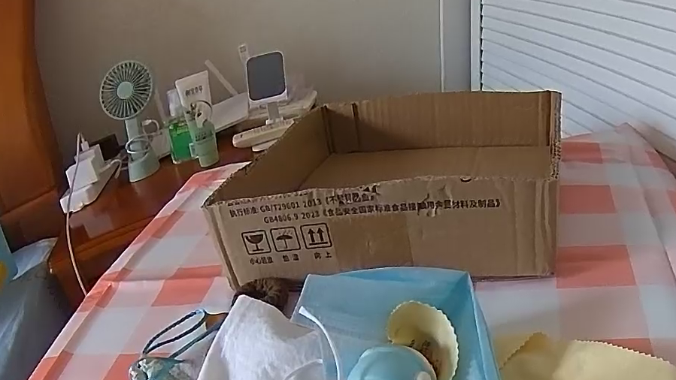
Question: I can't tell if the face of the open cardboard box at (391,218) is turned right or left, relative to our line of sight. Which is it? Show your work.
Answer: Normal (right, down, forward): [-0.29, 0.43, -0.86]
Result: left

